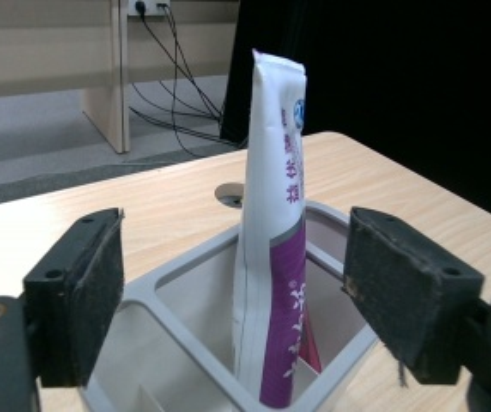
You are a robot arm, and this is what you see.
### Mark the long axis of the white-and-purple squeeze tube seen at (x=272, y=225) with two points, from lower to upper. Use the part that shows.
(x=262, y=405) and (x=280, y=51)

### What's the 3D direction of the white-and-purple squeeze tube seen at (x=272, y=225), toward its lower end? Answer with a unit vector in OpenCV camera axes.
(-0.02, 0.96, 0.29)

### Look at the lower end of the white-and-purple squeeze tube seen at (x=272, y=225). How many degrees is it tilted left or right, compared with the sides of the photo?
3 degrees left.

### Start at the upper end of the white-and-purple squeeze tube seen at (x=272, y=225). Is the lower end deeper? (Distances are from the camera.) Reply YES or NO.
YES

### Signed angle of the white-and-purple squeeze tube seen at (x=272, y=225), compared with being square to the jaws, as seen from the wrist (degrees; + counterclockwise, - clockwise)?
0

